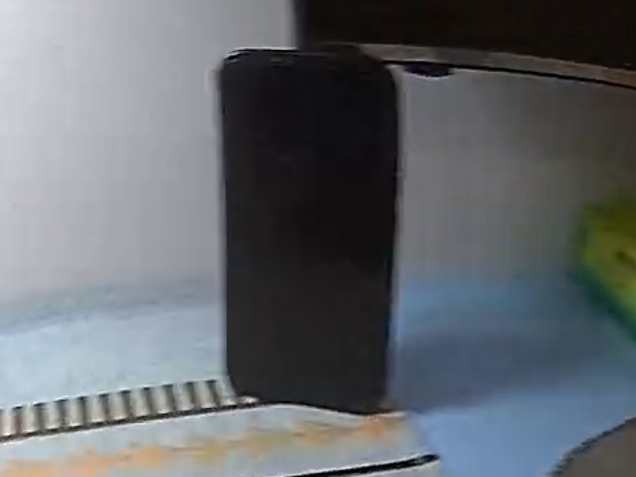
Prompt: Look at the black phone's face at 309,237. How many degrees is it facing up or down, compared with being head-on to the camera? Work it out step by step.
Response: Normal (right, down, forward): (-0.14, 0.24, -0.96)
Result: Down by 14 degrees.

